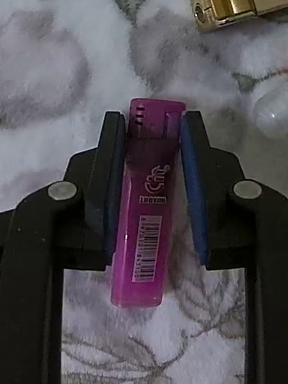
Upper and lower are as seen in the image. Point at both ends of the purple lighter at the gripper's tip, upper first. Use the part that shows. 156,99 and 135,308
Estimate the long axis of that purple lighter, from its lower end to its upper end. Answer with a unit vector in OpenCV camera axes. x=0.09, y=-0.98, z=-0.19
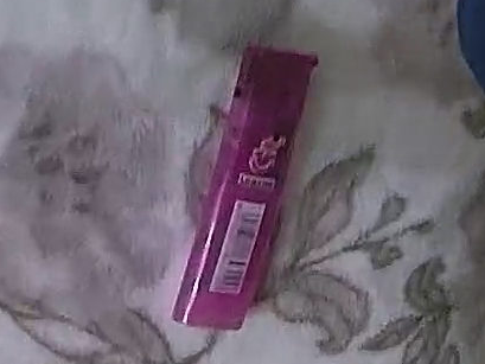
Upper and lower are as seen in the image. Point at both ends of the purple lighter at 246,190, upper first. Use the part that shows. 279,49 and 207,328
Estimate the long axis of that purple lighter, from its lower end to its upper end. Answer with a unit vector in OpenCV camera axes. x=0.22, y=-0.96, z=-0.16
